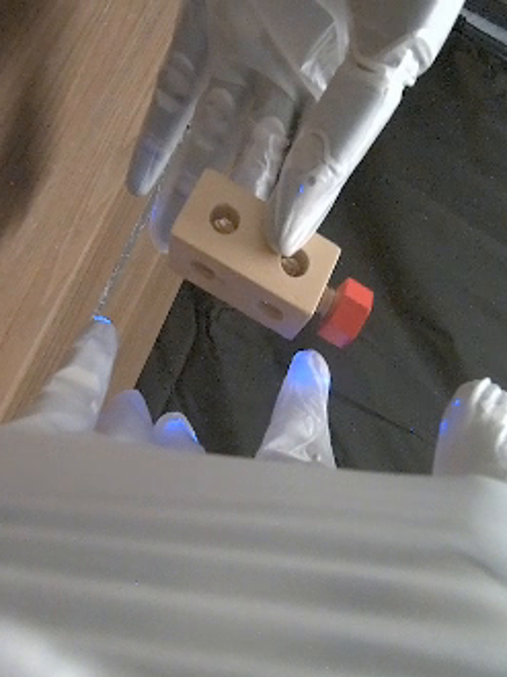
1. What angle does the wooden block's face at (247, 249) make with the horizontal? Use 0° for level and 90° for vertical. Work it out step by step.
Normal (right, down, forward): x=0.14, y=-0.38, z=-0.91
Up: x=0.92, y=0.39, z=-0.04
Result: 89 degrees
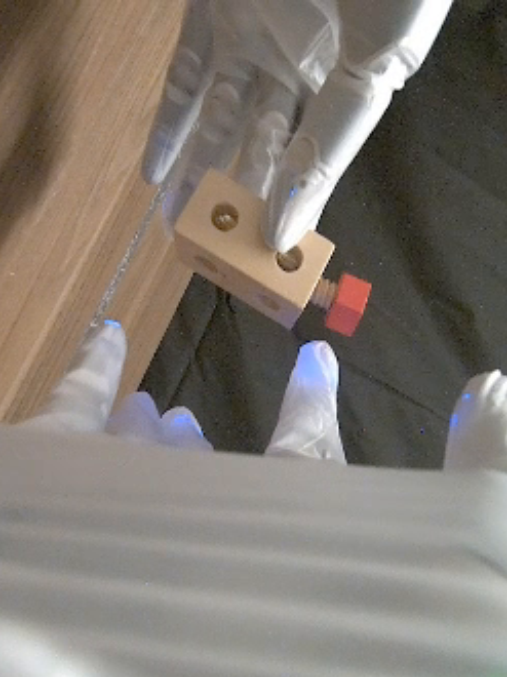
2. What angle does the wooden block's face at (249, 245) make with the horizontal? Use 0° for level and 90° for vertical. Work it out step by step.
Normal (right, down, forward): x=0.13, y=-0.24, z=-0.96
Up: x=0.91, y=0.42, z=-0.07
Result: 85 degrees
